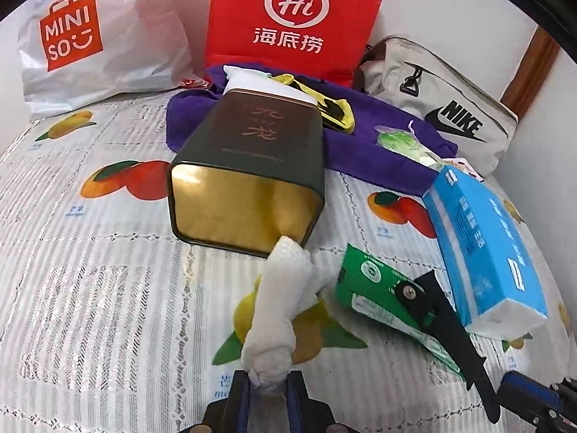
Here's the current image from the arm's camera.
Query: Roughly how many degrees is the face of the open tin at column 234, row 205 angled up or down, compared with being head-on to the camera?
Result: 43 degrees down.
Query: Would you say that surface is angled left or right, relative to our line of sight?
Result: Left.
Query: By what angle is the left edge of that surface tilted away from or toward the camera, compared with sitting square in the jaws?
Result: 8 degrees away.
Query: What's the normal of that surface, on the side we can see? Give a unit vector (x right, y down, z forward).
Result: [-0.09, 0.69, -0.71]
